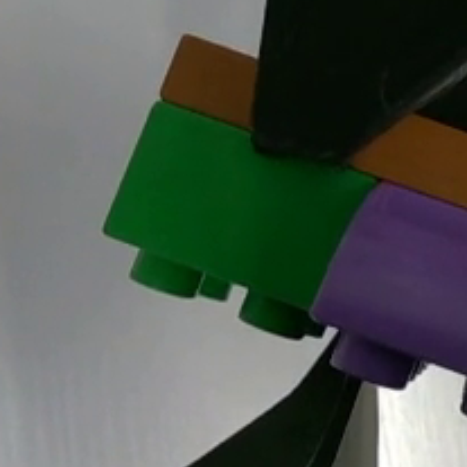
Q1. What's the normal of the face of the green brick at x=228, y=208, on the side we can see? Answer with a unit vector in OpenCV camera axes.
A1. x=-0.31, y=-0.03, z=-0.95

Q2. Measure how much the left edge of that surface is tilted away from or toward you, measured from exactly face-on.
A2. Away by 18 degrees.

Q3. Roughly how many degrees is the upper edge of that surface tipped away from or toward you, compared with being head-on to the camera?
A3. Away by 4 degrees.

